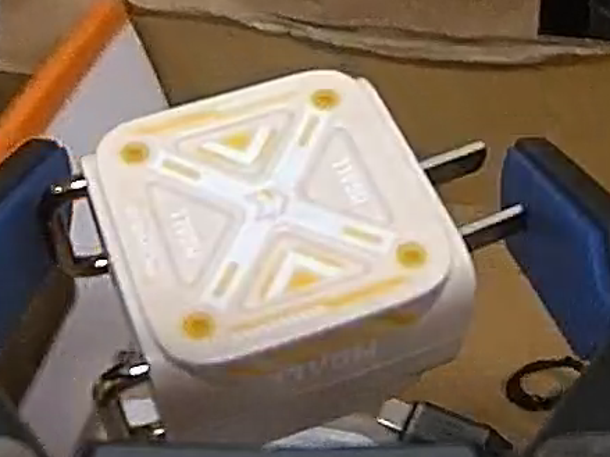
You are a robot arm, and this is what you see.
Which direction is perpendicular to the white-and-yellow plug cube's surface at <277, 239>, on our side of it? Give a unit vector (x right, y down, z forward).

x=-0.03, y=-0.62, z=-0.78

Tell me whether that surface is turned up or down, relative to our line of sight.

Up

